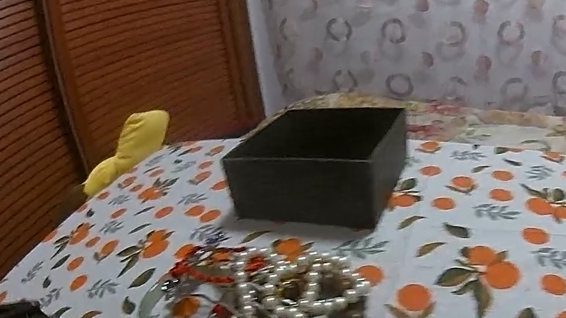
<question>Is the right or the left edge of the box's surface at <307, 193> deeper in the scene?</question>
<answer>left</answer>
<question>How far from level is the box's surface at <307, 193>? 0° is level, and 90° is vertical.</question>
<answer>89 degrees</answer>
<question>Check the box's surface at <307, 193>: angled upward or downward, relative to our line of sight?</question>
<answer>down</answer>
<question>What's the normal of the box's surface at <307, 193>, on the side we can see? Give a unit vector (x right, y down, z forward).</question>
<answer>(-0.45, 0.44, -0.78)</answer>
